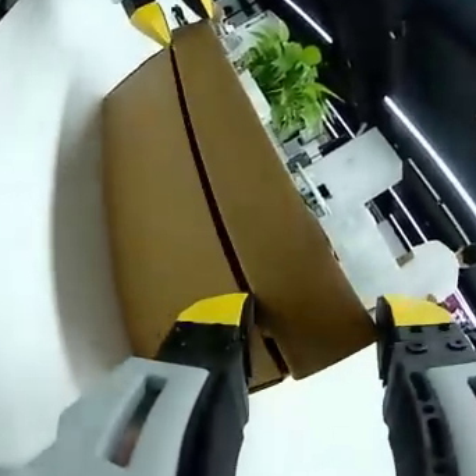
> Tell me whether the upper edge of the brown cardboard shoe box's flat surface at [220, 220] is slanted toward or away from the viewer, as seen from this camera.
Away from the viewer
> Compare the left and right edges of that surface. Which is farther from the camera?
The left edge
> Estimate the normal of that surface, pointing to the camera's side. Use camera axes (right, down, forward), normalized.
(-0.52, -0.20, -0.83)
